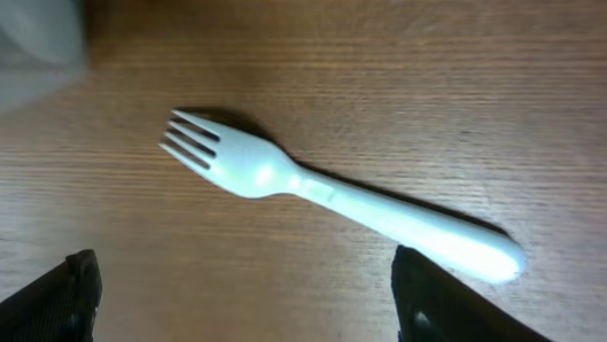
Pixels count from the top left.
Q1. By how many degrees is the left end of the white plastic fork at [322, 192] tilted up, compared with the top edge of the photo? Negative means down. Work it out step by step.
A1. Ends: left [165, 130]; right [523, 270]
Result: 21

